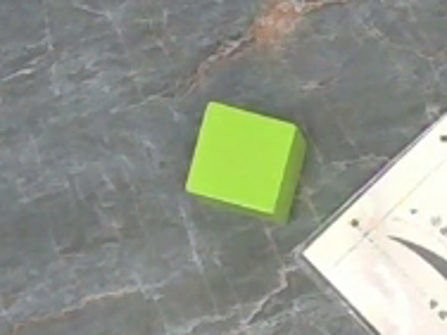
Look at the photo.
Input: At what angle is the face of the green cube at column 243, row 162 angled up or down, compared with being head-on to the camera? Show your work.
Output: Normal (right, down, forward): x=-0.23, y=-0.15, z=-0.96
Result: 9 degrees up.
